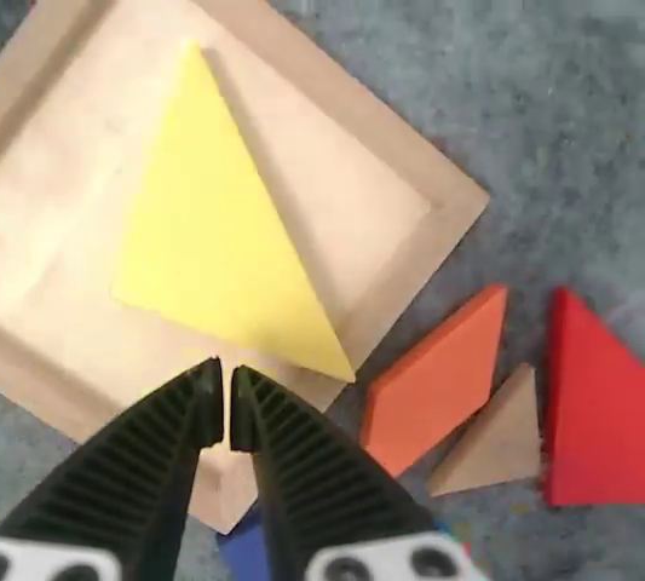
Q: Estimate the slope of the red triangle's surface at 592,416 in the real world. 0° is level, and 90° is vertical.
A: 3 degrees
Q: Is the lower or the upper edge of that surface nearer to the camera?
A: the upper edge
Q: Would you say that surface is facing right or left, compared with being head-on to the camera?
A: right
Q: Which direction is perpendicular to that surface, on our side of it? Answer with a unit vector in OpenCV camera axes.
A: (0.18, 0.17, -0.97)
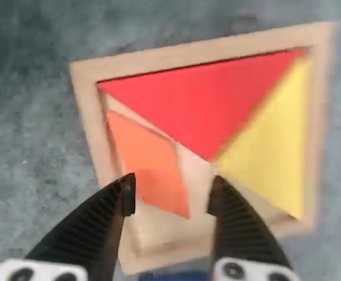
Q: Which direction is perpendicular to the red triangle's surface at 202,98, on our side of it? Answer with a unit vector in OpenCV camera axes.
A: (0.19, 0.38, -0.91)
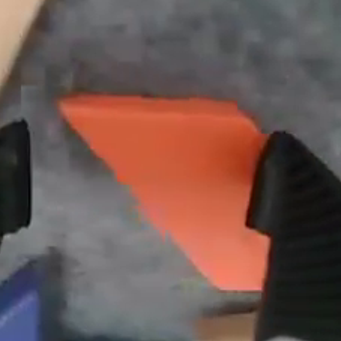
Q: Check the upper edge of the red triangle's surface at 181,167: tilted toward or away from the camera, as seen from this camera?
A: toward the camera
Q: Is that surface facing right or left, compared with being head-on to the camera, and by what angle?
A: right by 9 degrees
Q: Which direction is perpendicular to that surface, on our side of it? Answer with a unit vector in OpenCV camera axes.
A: (0.11, 0.60, -0.79)
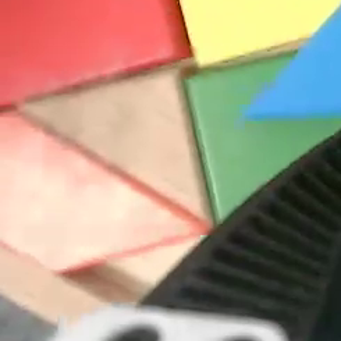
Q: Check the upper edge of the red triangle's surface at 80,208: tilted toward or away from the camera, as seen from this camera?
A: toward the camera
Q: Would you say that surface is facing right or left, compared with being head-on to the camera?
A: left
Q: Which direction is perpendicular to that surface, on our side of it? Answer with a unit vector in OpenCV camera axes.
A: (-0.36, 0.20, -0.91)
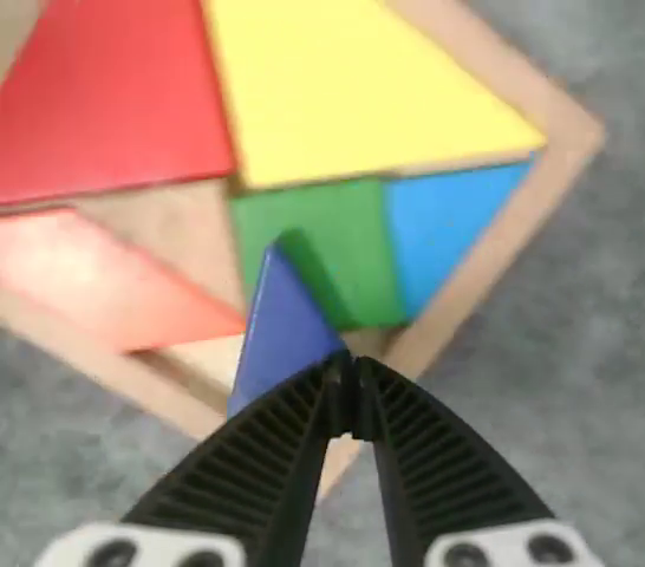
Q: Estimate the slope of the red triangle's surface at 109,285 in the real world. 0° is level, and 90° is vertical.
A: 2 degrees
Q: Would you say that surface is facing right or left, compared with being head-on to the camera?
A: left
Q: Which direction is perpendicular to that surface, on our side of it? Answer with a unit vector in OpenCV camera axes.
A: (-0.10, 0.26, -0.96)
